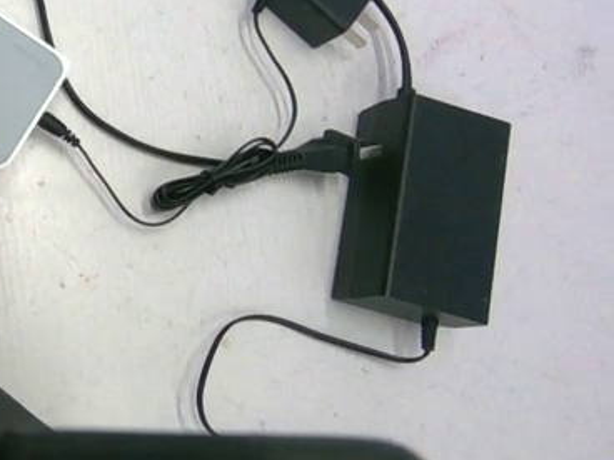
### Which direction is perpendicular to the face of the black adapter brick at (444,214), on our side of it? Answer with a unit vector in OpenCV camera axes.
[0.57, -0.13, -0.81]

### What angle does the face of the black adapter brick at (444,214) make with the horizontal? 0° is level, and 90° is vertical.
1 degree

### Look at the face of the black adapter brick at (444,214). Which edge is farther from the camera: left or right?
right

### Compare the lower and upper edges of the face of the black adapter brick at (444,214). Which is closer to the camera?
lower

